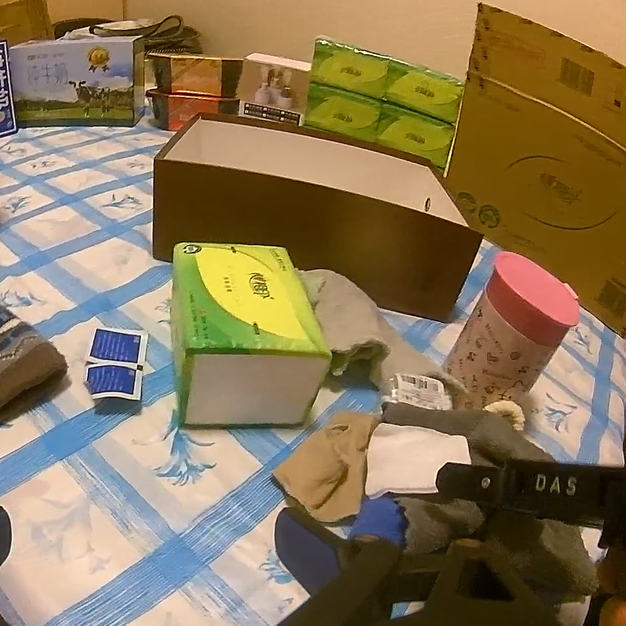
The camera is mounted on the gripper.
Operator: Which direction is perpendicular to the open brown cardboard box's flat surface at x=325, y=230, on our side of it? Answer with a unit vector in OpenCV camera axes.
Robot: x=-0.02, y=0.58, z=-0.82
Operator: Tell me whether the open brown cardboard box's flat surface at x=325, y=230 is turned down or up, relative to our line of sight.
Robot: down
